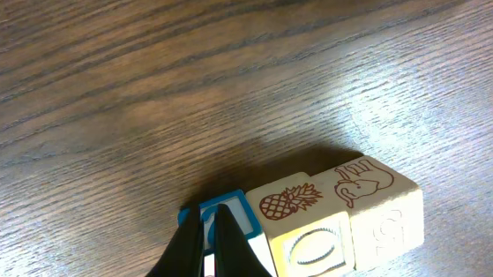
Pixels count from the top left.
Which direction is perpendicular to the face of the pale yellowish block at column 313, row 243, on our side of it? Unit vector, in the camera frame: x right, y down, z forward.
[0.31, 0.30, -0.90]

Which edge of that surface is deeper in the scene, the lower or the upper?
Lower

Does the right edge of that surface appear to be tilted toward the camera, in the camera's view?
No

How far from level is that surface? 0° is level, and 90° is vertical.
3°

